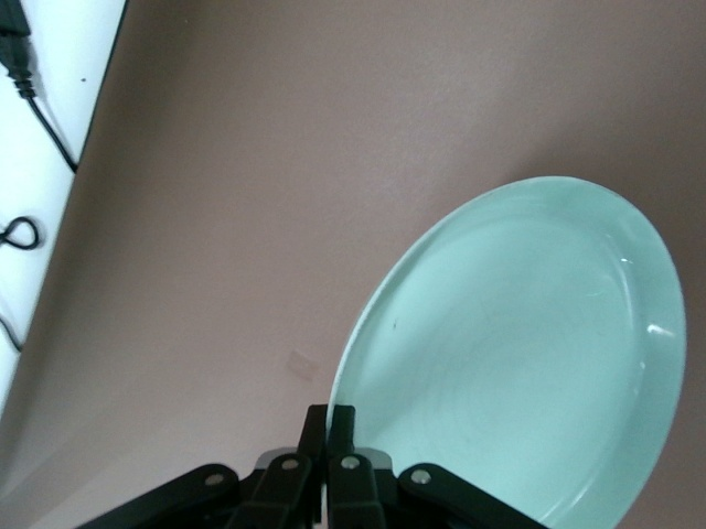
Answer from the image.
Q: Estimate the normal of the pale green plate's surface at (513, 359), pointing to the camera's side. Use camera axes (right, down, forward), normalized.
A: [0.31, 0.20, -0.93]
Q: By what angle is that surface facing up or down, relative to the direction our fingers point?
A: Down by 8°
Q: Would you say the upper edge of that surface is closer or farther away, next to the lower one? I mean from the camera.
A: Closer
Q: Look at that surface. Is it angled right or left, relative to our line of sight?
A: Right
